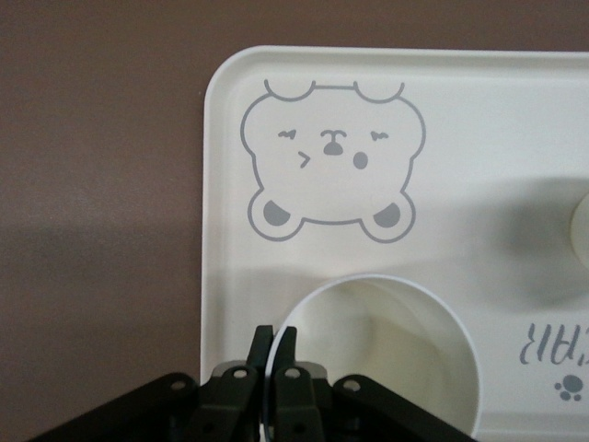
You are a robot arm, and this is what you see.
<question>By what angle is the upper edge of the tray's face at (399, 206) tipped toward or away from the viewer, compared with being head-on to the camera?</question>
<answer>Away by 2 degrees.</answer>
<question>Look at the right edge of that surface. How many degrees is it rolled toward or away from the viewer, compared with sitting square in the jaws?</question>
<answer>0 degrees.</answer>
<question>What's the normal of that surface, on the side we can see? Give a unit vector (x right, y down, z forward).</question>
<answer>[0.00, 0.00, -1.00]</answer>
